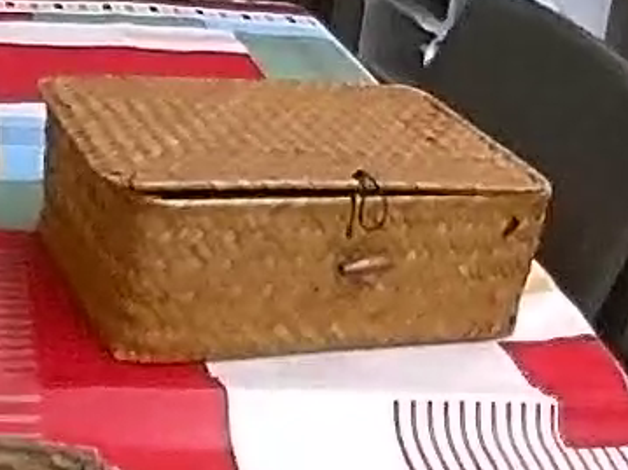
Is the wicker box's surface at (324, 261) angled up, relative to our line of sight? No.
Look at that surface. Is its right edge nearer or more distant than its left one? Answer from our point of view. More distant.
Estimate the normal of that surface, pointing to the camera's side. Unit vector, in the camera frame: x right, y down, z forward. x=0.44, y=0.41, z=-0.80
